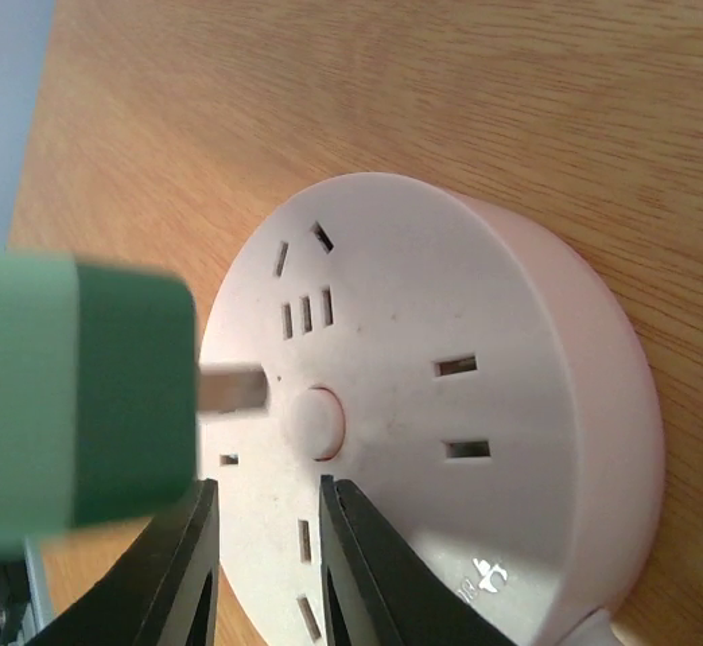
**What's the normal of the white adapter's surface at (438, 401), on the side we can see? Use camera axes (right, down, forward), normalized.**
[-0.67, -0.04, -0.74]

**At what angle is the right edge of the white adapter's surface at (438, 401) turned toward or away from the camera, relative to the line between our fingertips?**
50° toward

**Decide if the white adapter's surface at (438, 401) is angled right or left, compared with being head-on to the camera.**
left

